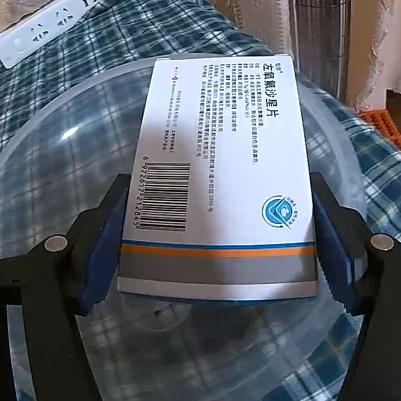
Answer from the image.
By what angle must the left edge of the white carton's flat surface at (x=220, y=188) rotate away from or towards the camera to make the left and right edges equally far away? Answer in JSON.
{"turn": "towards", "degrees": 5}
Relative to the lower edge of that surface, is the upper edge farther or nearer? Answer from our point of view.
Farther
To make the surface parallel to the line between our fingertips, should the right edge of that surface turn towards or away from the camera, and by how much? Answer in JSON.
{"turn": "away", "degrees": 5}
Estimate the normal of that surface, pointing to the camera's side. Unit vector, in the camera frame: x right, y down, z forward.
[-0.14, -0.33, -0.94]
